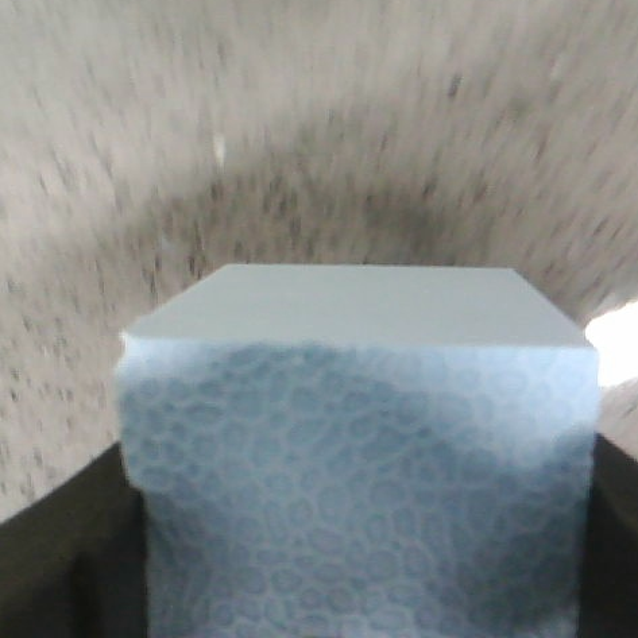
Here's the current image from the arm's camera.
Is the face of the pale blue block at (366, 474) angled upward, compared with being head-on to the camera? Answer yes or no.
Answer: no
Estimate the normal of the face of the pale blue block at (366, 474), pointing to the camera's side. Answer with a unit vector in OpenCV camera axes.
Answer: [-0.06, 0.23, -0.97]
